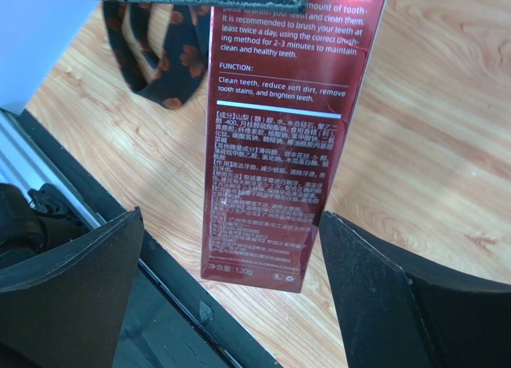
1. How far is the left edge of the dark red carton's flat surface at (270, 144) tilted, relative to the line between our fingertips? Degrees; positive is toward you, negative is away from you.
-6
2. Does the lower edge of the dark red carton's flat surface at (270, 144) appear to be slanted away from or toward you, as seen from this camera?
Away.
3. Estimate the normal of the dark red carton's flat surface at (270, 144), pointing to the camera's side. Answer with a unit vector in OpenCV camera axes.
(-0.04, 0.48, -0.87)
